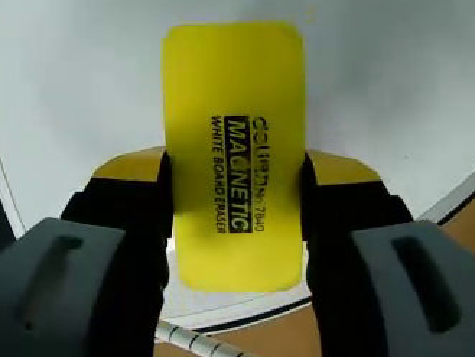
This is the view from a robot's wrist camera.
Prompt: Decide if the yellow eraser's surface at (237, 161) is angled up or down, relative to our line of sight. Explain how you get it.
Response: Normal (right, down, forward): [0.00, 0.30, -0.95]
Result: Down.

